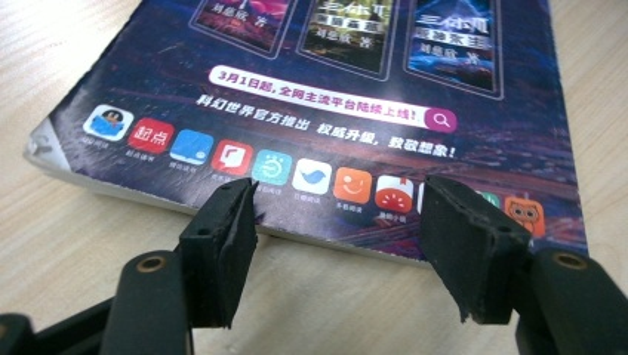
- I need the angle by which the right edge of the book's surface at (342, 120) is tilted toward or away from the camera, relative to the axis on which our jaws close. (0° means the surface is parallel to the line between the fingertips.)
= 3° away from the camera
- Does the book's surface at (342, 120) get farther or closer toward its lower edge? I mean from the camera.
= closer
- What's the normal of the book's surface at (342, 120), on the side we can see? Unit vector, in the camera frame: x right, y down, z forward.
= x=0.05, y=-0.43, z=-0.90
